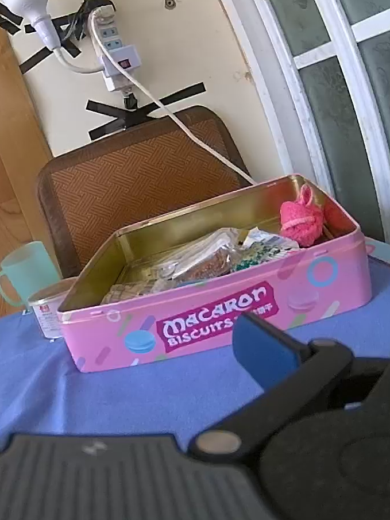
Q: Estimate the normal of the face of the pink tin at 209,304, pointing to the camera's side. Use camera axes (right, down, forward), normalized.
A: x=-0.03, y=0.38, z=-0.92
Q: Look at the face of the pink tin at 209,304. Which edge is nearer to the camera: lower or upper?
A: The upper edge
